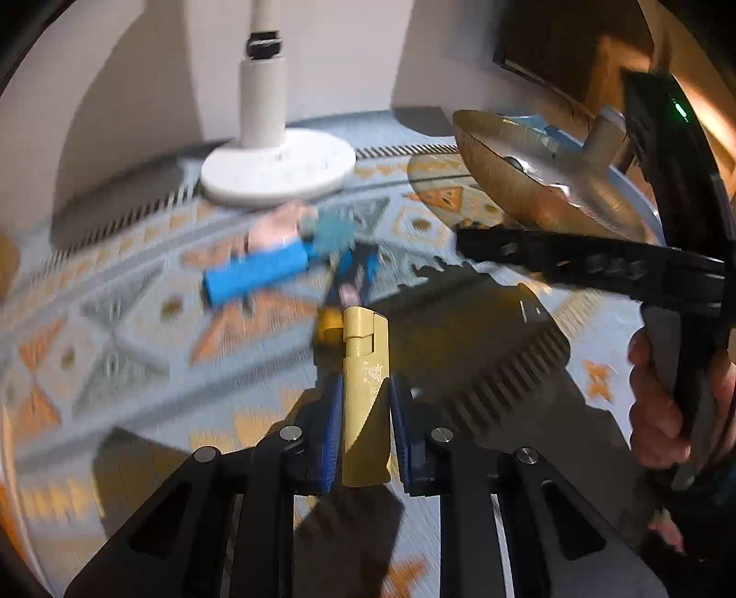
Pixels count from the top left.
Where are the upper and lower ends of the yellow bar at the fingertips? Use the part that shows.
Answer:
(x=365, y=306) and (x=367, y=487)
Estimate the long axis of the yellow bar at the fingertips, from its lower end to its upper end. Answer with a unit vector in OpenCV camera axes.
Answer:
[-0.02, -0.88, 0.48]
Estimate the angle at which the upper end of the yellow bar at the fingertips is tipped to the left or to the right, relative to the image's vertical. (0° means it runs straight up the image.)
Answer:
to the left by 1°
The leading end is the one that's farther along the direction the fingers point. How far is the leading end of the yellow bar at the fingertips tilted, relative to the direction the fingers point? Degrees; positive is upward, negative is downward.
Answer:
47
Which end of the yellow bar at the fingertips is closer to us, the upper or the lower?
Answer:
the lower end
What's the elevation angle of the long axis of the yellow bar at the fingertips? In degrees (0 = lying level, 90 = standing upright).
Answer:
8°
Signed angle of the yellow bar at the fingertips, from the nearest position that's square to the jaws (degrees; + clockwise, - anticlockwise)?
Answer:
-1
